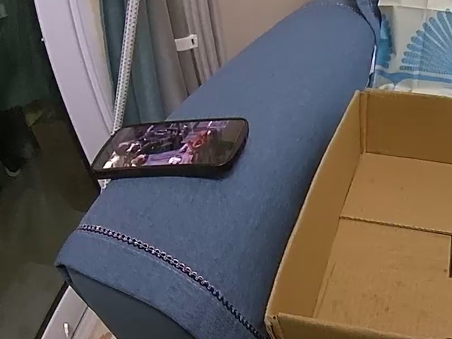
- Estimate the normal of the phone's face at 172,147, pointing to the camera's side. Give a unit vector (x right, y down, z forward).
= x=-0.20, y=-0.77, z=-0.61
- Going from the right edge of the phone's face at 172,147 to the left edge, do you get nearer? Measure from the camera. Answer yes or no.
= no
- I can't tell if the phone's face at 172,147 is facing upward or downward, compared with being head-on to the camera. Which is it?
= up
